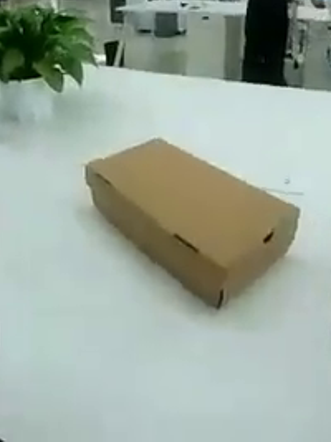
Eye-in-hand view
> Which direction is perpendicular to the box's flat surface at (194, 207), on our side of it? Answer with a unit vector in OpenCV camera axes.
x=0.00, y=-0.76, z=-0.65
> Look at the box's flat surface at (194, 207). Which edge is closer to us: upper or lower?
Lower.
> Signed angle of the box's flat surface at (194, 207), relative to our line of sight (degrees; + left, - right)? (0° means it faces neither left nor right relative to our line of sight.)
-3
